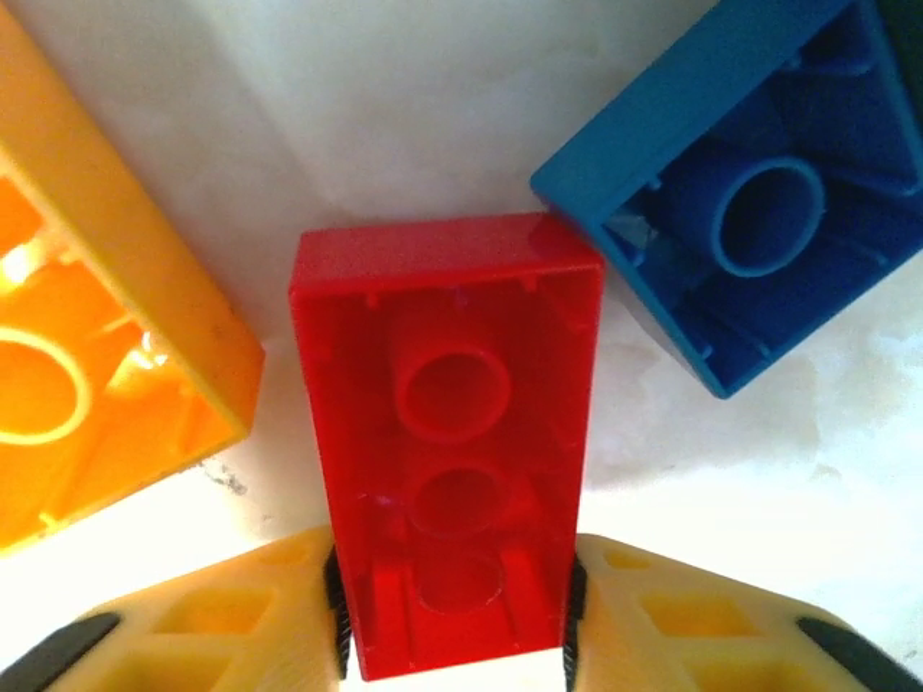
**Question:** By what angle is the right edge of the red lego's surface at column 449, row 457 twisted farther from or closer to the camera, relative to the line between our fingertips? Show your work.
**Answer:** Normal (right, down, forward): [0.14, 0.42, -0.89]
Line between the fingertips: [1.00, 0.01, 0.01]
Result: 8° farther

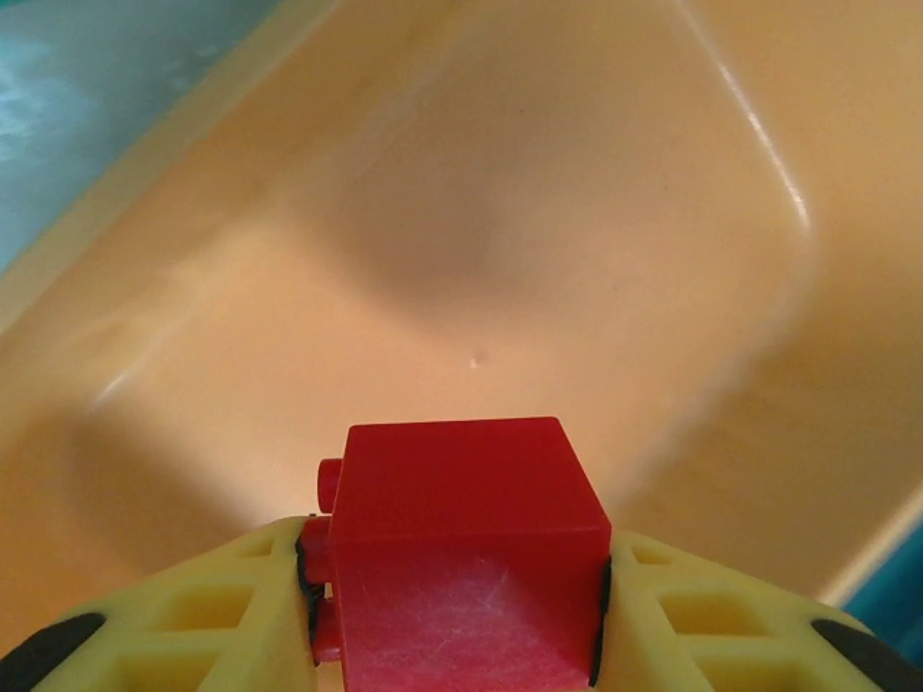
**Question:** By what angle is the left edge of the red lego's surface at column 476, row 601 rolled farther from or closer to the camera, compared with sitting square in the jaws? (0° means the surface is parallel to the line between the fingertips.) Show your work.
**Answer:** Normal (right, down, forward): [0.10, 0.28, -0.95]
Line between the fingertips: [1.00, 0.01, 0.01]
Result: 5° closer

